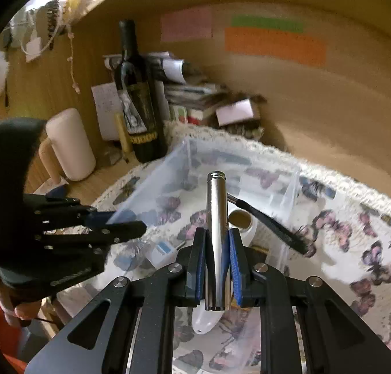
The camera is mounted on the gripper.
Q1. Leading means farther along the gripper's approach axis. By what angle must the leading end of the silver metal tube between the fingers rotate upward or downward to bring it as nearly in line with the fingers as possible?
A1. Turn it down by 39°

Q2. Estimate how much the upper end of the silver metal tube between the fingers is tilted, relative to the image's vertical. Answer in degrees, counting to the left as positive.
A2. 1

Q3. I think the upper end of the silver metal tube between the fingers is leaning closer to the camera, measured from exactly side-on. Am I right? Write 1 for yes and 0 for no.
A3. 0

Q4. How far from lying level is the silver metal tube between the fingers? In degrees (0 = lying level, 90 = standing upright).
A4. 8°

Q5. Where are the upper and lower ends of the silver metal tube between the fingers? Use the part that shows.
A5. (216, 171) and (218, 310)

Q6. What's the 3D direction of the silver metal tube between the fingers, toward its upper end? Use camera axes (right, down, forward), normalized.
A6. [0.06, -0.79, 0.61]

